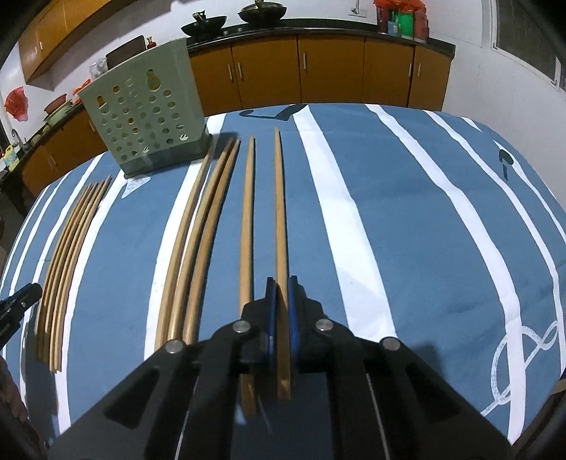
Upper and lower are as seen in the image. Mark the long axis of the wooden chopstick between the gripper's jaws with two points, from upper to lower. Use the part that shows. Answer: (278, 127) and (285, 399)
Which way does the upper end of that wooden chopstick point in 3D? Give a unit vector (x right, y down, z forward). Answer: (-0.02, -0.79, 0.61)
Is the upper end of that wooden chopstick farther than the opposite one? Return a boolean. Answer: true
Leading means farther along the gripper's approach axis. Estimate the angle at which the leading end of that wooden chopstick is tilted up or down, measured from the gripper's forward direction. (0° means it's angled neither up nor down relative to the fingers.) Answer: up by 38°
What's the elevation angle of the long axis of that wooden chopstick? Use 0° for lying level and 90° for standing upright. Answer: 0°
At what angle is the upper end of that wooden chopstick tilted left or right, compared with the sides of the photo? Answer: left by 1°
